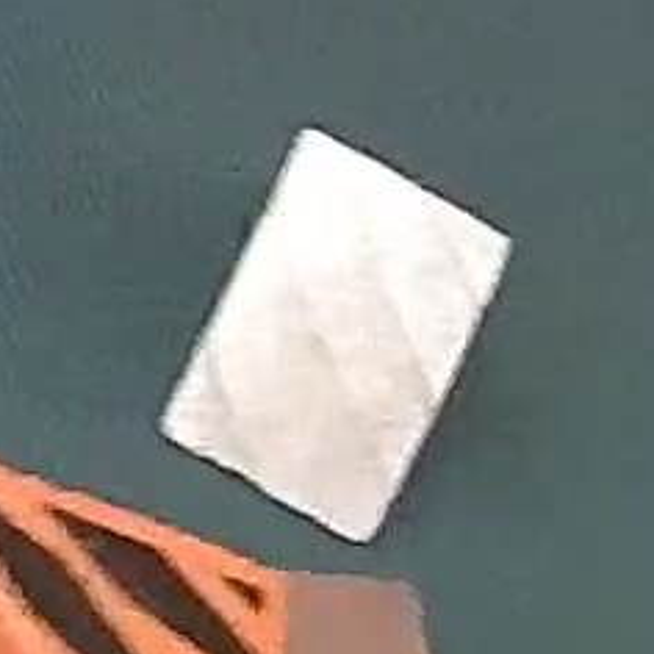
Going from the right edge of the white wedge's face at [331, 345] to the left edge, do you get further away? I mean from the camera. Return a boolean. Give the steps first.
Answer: Normal (right, down, forward): x=0.17, y=-0.05, z=-0.98
Result: False
